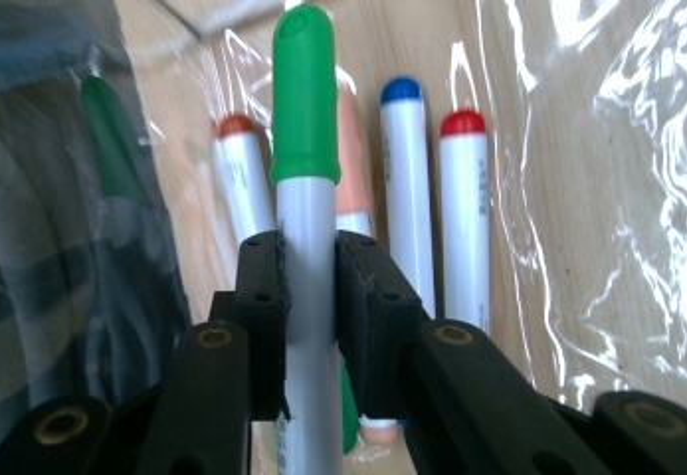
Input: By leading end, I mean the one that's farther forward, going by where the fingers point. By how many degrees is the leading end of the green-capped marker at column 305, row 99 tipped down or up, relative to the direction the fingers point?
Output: 69° up
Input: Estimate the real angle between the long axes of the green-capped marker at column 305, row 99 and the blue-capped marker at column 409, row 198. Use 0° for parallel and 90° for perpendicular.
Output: 3°
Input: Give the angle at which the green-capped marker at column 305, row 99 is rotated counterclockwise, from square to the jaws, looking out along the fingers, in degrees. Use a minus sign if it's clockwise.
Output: 4
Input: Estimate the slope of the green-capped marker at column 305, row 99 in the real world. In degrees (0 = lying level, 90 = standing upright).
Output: 7°
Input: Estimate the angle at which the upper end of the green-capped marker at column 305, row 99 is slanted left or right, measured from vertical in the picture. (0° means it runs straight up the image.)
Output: 3° left
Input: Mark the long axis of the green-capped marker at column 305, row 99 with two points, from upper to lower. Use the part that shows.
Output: column 299, row 5 and column 310, row 184
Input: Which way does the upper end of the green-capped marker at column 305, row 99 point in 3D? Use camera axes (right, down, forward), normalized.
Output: (-0.06, -1.00, 0.05)
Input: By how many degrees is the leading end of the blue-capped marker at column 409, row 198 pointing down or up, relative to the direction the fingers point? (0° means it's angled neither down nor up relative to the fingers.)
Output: 71° up
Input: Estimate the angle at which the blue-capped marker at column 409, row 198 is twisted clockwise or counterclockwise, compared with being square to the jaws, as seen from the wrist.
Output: 6° counterclockwise
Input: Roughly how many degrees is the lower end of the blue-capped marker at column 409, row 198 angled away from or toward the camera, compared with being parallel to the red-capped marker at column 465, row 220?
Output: 0°
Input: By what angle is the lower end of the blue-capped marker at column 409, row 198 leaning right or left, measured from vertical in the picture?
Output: 6° right
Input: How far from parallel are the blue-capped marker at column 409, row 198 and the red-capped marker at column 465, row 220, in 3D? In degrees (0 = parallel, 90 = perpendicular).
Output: 5°
